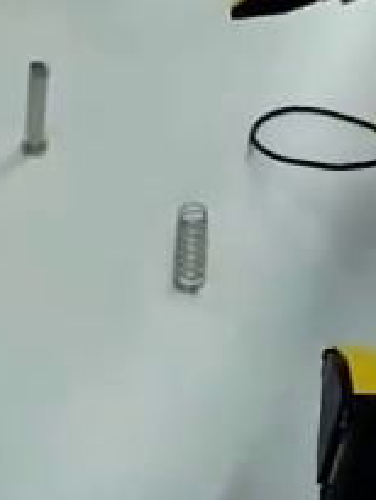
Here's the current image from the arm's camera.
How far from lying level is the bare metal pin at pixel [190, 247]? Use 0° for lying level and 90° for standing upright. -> 8 degrees
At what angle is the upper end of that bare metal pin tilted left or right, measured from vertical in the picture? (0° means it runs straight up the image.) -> 4 degrees right
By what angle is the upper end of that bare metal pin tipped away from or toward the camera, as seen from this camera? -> 37 degrees away
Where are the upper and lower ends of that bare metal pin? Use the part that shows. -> [193, 203] and [187, 291]
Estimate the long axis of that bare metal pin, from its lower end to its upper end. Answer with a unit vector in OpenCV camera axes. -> (0.04, -0.80, 0.60)
